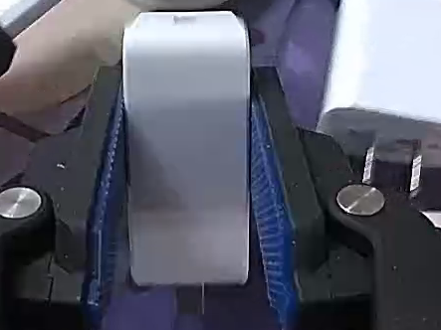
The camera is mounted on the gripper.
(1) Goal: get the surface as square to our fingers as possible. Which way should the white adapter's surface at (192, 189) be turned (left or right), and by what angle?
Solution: turn it 4 degrees right
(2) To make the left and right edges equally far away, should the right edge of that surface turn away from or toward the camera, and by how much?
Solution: turn it 4 degrees away from the camera
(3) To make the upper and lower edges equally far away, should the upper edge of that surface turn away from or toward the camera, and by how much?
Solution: turn it 34 degrees away from the camera
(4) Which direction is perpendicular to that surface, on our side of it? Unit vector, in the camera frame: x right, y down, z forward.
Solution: (-0.02, 0.52, -0.85)
